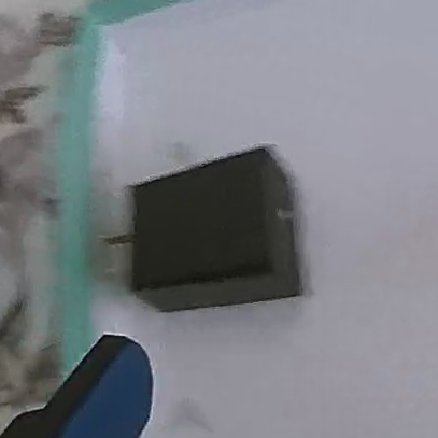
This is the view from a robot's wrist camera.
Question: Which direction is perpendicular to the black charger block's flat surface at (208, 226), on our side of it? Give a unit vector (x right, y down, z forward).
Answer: x=-0.44, y=-0.36, z=-0.82

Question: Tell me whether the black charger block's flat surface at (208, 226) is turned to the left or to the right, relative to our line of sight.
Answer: Left

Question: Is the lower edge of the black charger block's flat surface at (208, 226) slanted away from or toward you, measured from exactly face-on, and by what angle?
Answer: 23° toward

